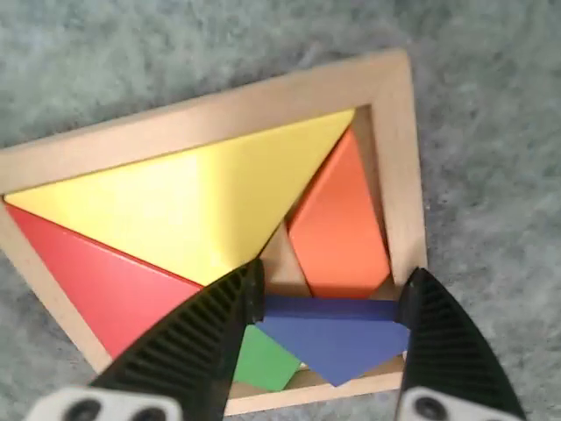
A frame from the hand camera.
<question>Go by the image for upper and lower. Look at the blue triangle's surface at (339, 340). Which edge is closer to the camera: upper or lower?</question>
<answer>Upper.</answer>
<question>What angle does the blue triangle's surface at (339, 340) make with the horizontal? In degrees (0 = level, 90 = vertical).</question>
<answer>6°.</answer>
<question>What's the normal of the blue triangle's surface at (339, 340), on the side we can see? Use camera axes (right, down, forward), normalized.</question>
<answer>[-0.01, 0.59, -0.80]</answer>
